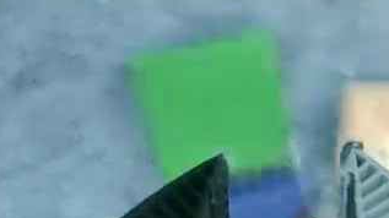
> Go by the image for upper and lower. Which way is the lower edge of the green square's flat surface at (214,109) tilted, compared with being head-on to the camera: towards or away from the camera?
away from the camera
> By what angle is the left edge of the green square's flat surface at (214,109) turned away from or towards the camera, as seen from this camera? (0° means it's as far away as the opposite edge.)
7 degrees away from the camera
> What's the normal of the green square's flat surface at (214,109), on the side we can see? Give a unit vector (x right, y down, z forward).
x=-0.14, y=0.32, z=-0.94
